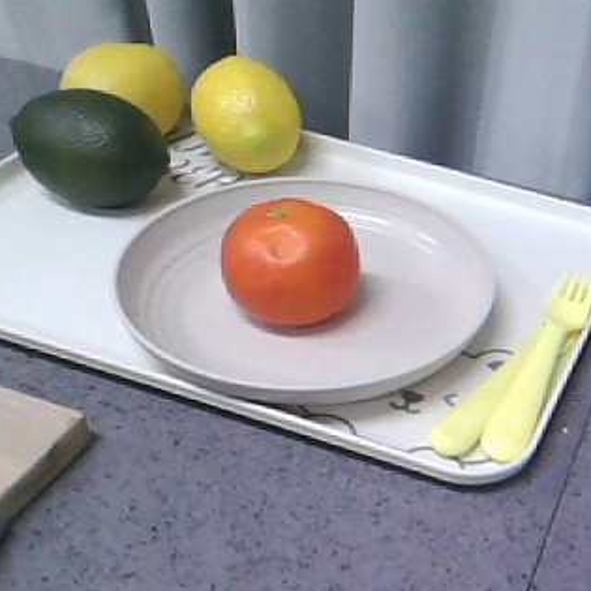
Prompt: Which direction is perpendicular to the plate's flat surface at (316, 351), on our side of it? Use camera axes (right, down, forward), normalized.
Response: (-0.04, -0.84, -0.54)

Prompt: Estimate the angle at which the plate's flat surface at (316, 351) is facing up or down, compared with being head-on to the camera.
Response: 54 deg up.

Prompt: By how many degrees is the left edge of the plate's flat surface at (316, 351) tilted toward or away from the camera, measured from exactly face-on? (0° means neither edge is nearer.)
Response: 4 deg away from the camera.

